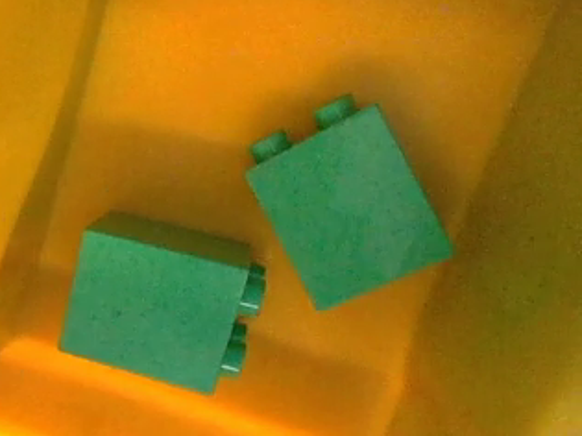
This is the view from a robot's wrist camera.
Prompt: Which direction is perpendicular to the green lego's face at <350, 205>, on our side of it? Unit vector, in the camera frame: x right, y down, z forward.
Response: x=0.03, y=0.12, z=-0.99

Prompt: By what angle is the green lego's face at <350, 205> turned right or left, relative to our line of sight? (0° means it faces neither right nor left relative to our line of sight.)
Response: Right by 6°

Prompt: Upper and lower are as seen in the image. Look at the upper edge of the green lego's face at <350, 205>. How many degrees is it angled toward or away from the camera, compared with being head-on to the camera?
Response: Toward the camera by 6°

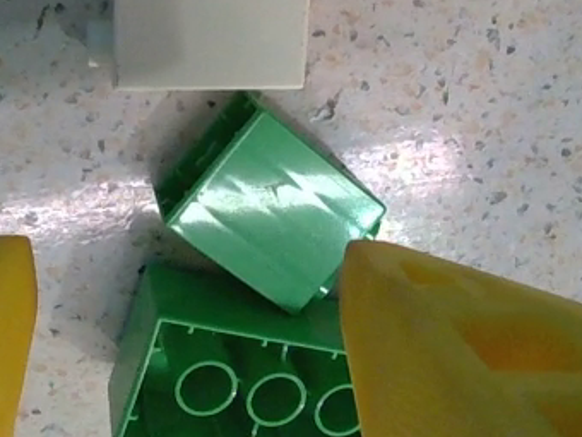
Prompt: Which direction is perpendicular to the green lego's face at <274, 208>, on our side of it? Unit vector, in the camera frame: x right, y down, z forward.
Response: x=0.32, y=0.44, z=-0.84

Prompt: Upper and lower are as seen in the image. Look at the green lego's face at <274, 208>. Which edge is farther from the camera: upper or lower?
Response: The lower edge

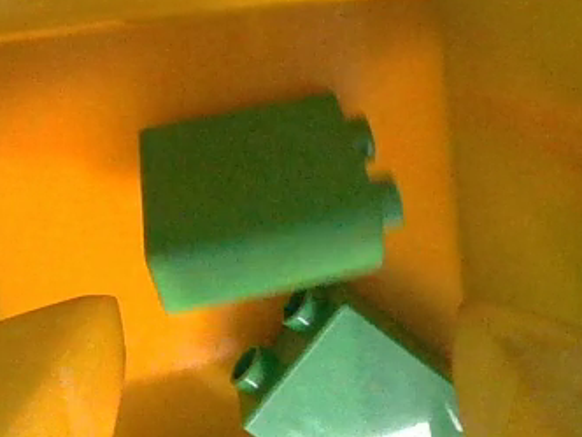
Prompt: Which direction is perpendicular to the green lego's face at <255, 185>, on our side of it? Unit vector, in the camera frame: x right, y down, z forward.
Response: x=-0.10, y=-0.69, z=-0.72

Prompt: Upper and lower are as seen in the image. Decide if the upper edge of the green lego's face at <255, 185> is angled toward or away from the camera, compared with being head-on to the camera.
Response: Away from the camera

